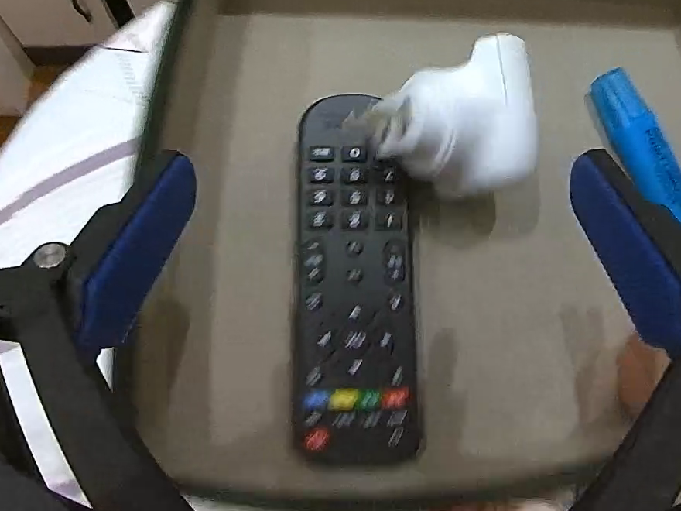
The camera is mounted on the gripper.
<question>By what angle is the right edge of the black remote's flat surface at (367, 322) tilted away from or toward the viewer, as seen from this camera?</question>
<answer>4° away from the viewer</answer>
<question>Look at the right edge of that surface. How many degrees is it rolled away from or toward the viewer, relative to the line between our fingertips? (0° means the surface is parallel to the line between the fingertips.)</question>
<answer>5° away from the viewer</answer>
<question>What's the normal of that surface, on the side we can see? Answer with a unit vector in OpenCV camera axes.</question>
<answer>(0.02, -0.10, -0.99)</answer>
